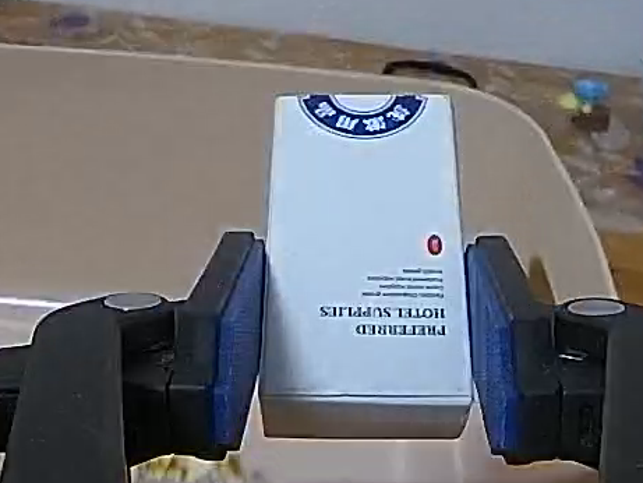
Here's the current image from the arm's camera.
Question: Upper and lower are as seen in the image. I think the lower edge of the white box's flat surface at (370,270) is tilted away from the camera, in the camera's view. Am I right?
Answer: No.

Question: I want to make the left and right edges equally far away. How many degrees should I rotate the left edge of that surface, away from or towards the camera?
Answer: 0°.

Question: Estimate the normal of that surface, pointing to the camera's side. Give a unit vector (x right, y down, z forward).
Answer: [-0.03, -0.54, -0.84]

